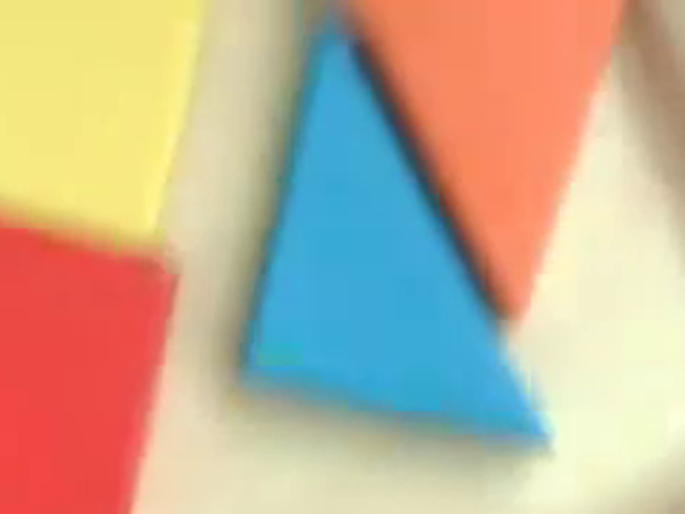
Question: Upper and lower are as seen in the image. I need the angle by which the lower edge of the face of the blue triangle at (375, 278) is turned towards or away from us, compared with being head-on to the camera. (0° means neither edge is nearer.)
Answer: 1 degree away from us

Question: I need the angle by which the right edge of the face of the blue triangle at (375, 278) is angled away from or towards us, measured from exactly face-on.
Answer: 6 degrees away from us

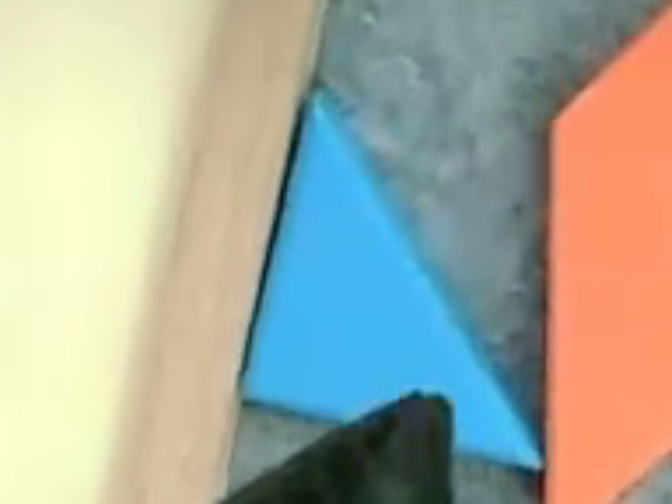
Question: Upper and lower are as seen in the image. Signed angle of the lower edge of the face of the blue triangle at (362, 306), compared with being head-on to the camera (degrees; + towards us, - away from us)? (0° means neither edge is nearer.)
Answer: -12

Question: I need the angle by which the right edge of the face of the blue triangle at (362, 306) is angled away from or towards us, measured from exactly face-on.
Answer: 8 degrees towards us

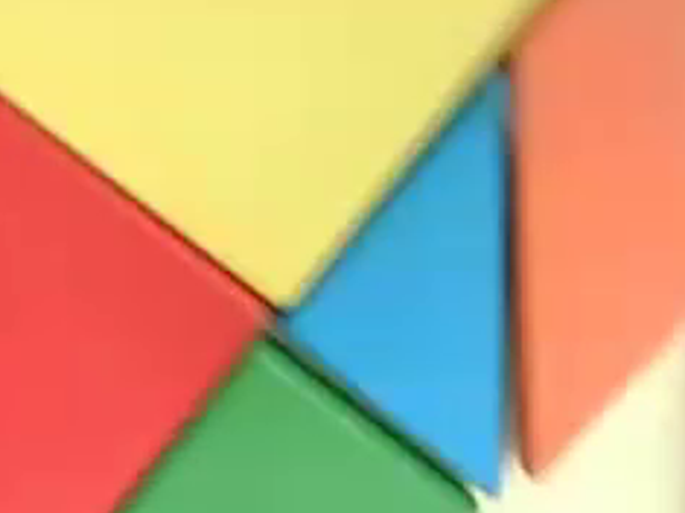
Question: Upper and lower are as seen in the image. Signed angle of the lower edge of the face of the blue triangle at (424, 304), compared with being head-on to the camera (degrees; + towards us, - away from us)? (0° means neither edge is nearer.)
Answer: -11

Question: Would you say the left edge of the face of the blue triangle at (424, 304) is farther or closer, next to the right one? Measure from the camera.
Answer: Closer

